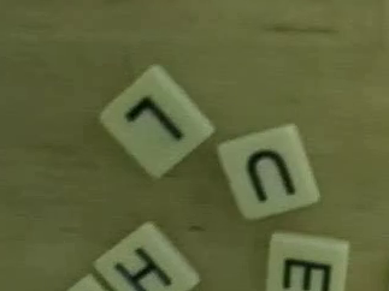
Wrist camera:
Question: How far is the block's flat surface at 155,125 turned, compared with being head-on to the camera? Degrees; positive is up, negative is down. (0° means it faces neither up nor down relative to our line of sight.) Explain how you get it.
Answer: Normal (right, down, forward): (-0.27, 0.25, -0.93)
Result: -14

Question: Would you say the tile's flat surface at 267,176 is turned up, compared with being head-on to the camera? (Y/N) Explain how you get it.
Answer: Normal (right, down, forward): (-0.27, 0.23, -0.94)
Result: N

